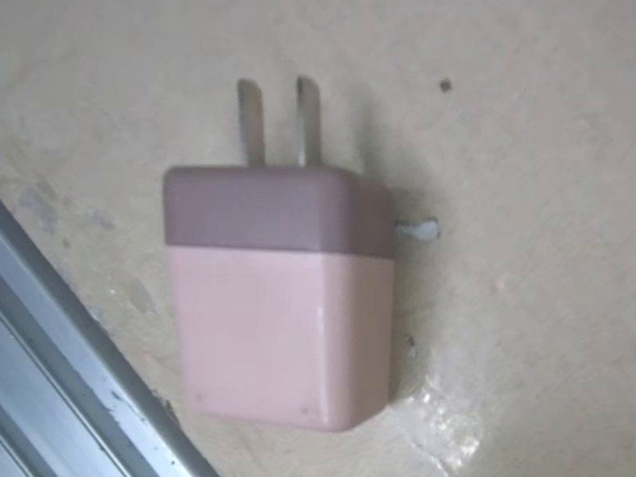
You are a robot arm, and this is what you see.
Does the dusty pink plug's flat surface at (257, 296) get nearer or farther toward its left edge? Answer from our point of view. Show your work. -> Normal (right, down, forward): (-0.46, -0.04, -0.89)
Result: Farther
